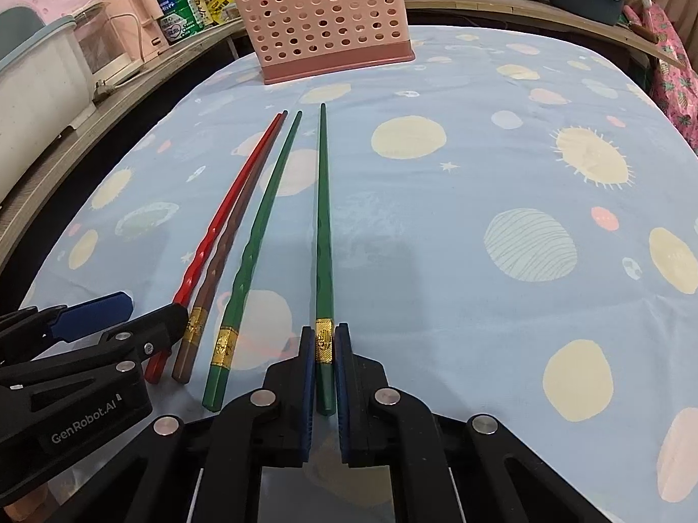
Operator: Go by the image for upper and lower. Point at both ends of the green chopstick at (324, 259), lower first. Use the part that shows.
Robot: (325, 415) and (323, 104)
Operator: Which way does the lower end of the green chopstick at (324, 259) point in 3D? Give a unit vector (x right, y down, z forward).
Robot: [0.06, 0.78, -0.62]
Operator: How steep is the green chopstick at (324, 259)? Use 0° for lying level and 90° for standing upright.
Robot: 2 deg
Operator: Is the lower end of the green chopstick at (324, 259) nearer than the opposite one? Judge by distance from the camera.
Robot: yes
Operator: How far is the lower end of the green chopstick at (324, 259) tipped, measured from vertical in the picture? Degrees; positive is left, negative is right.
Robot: -1
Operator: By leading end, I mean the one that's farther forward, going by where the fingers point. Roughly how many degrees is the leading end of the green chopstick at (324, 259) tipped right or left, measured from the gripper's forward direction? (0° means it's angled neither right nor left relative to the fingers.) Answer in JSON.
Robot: {"direction": "left", "degrees": 1}
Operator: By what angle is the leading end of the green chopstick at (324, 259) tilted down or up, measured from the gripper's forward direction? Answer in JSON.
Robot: {"direction": "up", "degrees": 36}
